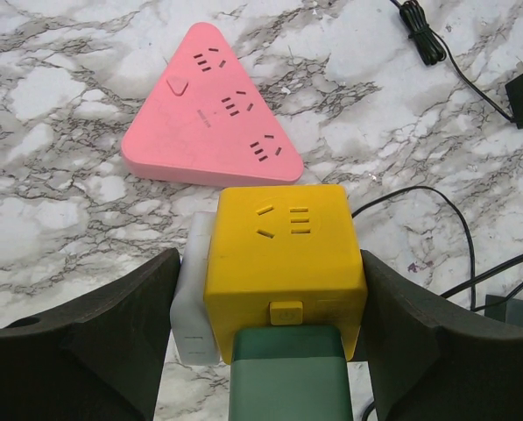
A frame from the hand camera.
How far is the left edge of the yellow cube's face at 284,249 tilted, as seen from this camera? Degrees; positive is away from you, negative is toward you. 2
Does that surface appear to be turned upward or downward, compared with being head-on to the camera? Upward.
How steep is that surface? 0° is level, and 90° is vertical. 41°.
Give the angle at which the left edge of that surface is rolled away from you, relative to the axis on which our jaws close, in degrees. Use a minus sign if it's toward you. 1
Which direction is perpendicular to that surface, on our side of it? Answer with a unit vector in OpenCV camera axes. x=-0.06, y=-0.75, z=-0.66
